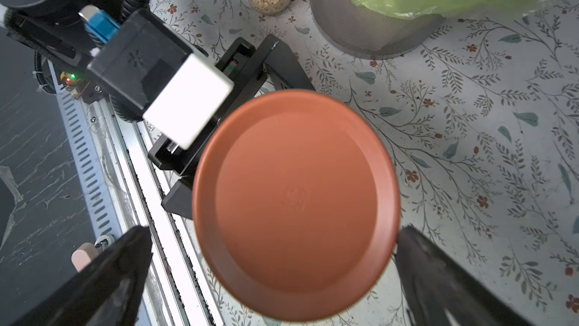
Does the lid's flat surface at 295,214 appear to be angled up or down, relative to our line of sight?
down

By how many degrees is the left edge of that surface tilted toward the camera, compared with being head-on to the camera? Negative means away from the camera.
2

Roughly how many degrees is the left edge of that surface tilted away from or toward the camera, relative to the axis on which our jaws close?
away by 3 degrees

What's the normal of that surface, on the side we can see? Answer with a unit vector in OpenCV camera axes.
[0.01, 0.09, -1.00]

